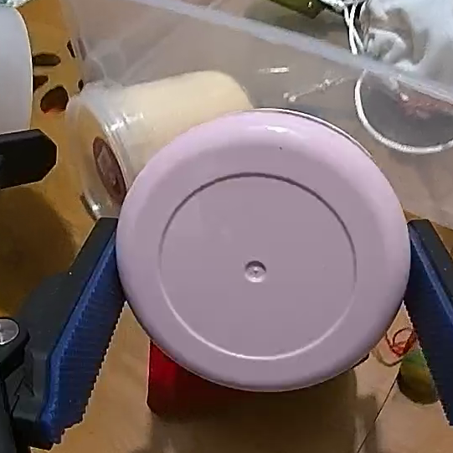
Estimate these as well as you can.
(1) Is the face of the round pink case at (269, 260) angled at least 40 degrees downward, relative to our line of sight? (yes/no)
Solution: no
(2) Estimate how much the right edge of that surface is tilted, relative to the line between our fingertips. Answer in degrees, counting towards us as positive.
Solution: 8
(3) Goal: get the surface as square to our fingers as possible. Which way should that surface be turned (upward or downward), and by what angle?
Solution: turn it downward by 15 degrees
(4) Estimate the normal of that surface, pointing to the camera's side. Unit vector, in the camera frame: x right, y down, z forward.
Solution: x=-0.20, y=0.23, z=-0.95
